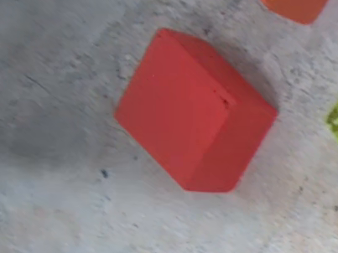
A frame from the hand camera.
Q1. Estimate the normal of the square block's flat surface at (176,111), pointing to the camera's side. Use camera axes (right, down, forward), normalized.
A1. (-0.77, -0.09, -0.63)

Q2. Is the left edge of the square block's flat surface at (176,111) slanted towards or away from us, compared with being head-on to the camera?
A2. Away

